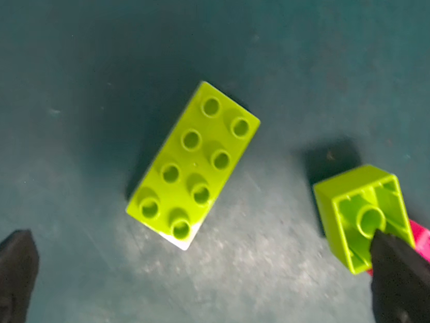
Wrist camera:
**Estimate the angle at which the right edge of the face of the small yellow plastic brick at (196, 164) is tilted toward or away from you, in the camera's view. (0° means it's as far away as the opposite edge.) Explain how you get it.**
Normal (right, down, forward): x=0.15, y=0.15, z=-0.98
Result: 6° away

